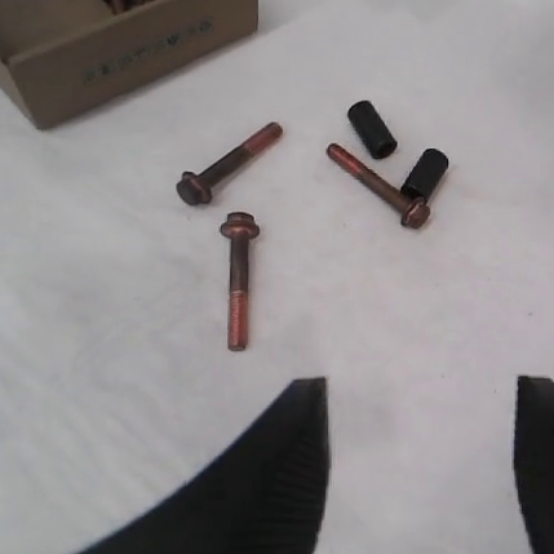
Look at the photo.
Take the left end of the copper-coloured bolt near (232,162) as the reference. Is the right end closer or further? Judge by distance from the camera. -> further
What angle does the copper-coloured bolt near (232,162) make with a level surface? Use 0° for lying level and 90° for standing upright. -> 7°
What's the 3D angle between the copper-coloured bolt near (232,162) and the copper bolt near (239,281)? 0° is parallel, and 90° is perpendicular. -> 42°
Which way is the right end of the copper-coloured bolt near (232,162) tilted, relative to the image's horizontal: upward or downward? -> up
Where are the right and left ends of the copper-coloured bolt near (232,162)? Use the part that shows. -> (280,127) and (181,198)
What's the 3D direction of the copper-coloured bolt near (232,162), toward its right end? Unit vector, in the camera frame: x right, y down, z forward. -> [0.64, -0.62, 0.45]
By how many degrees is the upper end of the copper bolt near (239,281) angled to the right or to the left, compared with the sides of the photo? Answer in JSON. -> {"direction": "right", "degrees": 1}
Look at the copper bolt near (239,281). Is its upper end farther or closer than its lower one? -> farther
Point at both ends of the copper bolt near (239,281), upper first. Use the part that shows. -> (240,212) and (238,350)
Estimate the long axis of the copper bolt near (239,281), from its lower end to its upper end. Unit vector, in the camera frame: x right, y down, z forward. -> [-0.01, -0.91, 0.42]
